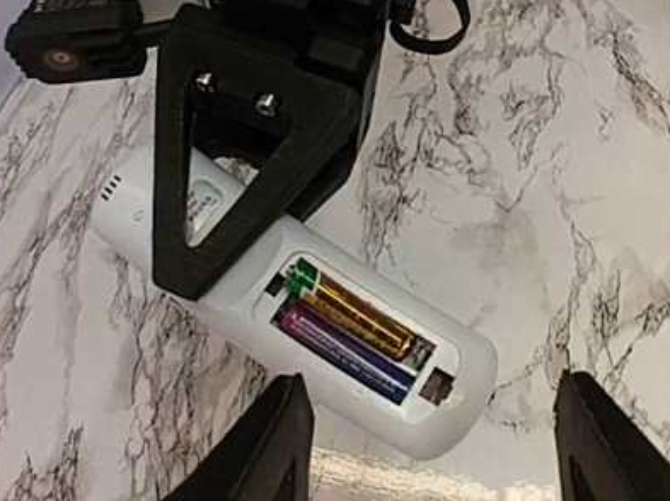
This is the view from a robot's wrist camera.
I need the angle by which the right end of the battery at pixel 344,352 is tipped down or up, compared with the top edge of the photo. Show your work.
Ends: right 408,393; left 281,310
Result: down by 33°

